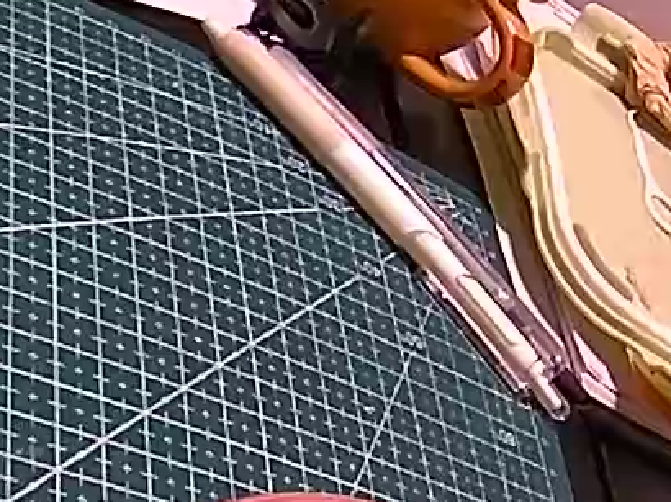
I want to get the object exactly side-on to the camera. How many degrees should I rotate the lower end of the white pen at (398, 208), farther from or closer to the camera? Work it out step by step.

Ends: lower (568, 412); upper (214, 18)
Axis, upper to lower (right, down, forward): (0.67, 0.74, -0.03)
Result: turn it farther from the camera by 1°

